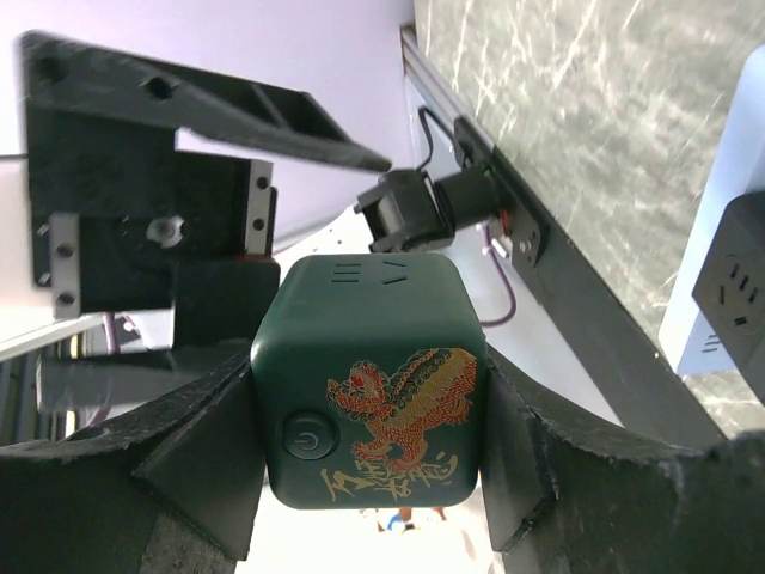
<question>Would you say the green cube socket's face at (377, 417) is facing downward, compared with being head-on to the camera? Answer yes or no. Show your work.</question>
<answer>Normal (right, down, forward): [-0.07, 0.31, -0.95]
Result: Yes</answer>
